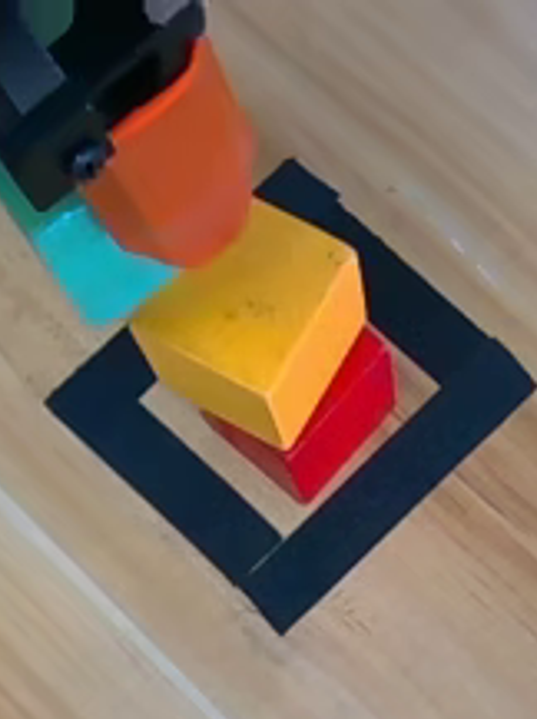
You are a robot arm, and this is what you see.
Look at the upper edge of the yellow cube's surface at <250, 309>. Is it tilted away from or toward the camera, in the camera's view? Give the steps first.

Normal (right, down, forward): (-0.18, -0.37, -0.91)
Result: away from the camera

